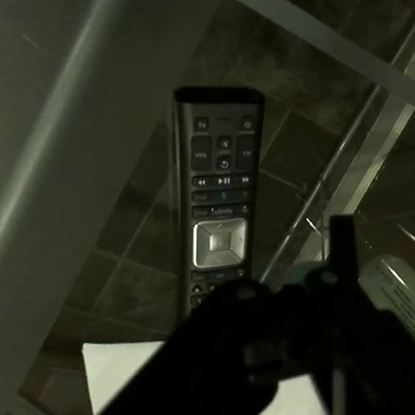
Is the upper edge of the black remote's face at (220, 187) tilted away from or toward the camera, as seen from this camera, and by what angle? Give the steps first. Normal (right, down, forward): (0.12, 0.42, -0.90)
Result: 23 deg toward.
